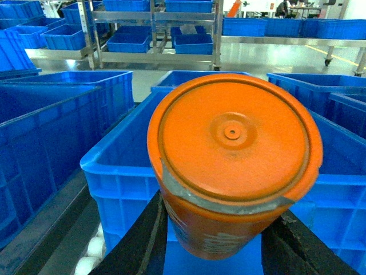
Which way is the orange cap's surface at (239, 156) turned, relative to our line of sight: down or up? Up
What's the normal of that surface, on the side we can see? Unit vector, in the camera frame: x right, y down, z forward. x=-0.02, y=-0.37, z=-0.93
